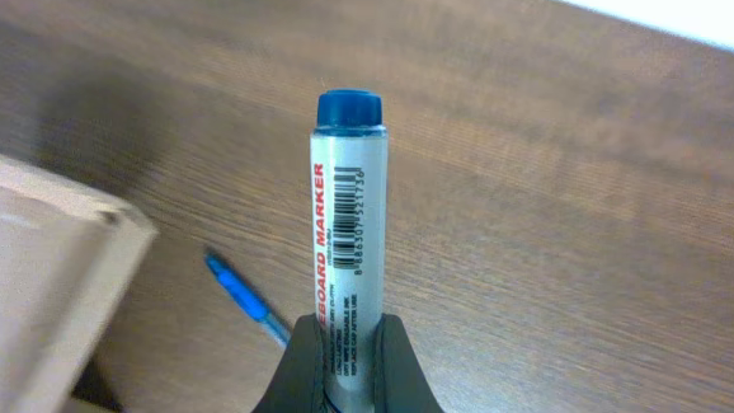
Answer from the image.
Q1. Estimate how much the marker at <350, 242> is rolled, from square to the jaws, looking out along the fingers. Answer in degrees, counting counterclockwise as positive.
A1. 1

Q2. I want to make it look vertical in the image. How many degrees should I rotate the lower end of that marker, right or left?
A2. Turn it 1 degree left.

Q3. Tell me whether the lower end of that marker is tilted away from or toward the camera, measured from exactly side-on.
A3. Away.

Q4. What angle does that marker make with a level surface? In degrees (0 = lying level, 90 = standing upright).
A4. 21 degrees.

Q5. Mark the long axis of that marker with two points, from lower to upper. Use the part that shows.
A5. <352, 412> and <348, 89>

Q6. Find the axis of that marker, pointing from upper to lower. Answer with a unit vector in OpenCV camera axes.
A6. x=0.00, y=0.95, z=0.30

